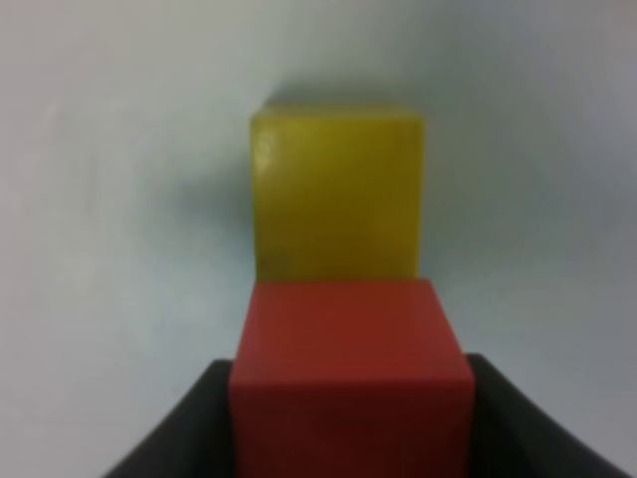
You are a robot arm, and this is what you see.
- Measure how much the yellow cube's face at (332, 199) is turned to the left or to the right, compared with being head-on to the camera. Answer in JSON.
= {"direction": "right", "degrees": 3}
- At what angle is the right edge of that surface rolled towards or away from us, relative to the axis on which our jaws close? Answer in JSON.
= {"direction": "none", "degrees": 0}
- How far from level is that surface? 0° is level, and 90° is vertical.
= 2°
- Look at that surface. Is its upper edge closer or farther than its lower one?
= Closer
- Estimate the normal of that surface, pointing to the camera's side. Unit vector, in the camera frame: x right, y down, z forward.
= (0.02, 0.28, -0.96)
